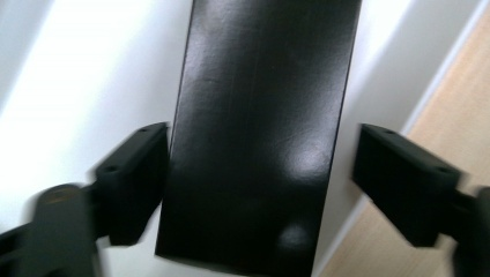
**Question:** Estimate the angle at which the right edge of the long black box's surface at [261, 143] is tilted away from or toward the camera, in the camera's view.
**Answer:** 0°

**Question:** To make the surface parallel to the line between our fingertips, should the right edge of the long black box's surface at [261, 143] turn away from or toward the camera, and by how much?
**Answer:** turn it 3° away from the camera

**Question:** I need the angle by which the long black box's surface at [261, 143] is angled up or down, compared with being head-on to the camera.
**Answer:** 2° down

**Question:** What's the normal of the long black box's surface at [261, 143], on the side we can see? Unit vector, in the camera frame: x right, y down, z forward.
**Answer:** [-0.06, 0.02, -1.00]

